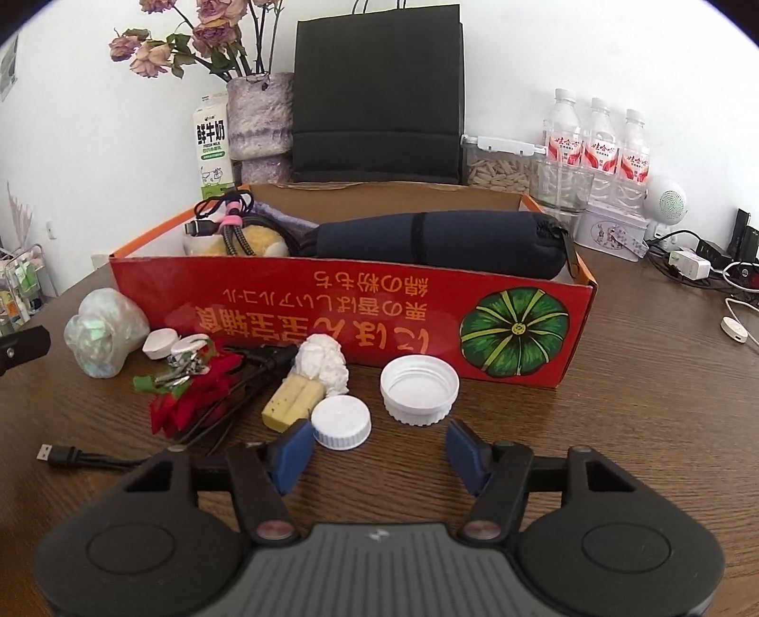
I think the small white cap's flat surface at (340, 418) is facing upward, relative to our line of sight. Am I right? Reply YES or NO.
YES
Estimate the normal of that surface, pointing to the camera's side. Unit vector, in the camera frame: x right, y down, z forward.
(0.01, -0.84, -0.54)
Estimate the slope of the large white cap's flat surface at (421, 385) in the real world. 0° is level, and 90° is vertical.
6°.
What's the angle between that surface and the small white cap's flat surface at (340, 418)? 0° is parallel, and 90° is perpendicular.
4°.
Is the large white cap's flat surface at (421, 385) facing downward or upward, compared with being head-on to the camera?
Up.
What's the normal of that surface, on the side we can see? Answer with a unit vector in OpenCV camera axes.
(-0.02, -0.80, -0.60)
